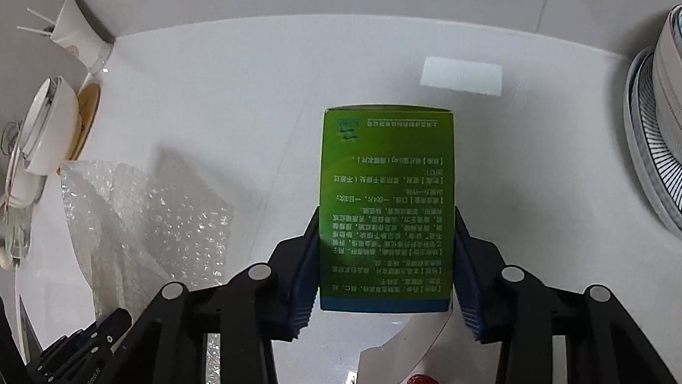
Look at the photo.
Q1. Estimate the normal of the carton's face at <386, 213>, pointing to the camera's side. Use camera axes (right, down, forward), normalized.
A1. (-0.17, -0.01, -0.99)

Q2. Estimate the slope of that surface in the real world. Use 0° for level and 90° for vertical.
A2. 16 deg

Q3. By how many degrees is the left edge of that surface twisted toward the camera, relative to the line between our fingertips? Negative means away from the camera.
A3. -1

